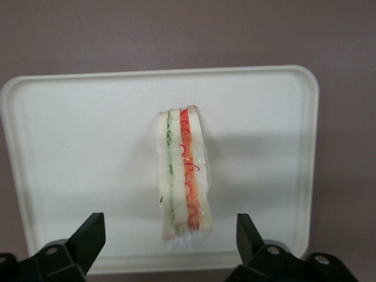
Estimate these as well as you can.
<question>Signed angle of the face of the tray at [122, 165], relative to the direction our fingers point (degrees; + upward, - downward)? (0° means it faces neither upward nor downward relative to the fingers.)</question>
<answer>-1</answer>
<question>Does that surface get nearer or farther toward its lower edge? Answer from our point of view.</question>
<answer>farther</answer>
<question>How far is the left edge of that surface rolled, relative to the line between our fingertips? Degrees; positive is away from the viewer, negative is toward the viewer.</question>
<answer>0</answer>
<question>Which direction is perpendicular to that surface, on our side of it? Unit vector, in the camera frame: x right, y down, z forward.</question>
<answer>[0.01, 0.17, -0.99]</answer>
